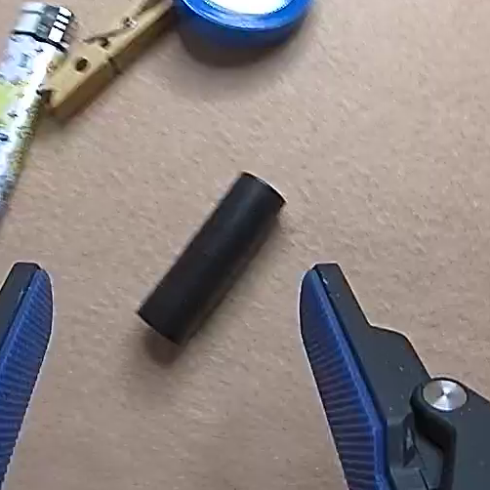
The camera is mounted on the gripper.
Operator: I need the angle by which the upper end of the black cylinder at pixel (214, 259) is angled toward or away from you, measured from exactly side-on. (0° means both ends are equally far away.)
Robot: 3 deg away
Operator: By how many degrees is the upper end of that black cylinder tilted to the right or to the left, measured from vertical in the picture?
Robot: 35 deg right
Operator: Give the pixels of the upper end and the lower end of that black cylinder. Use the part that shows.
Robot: (267, 184) and (160, 334)
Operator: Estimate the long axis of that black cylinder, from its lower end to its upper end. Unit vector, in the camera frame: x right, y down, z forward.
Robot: (0.56, -0.82, 0.11)
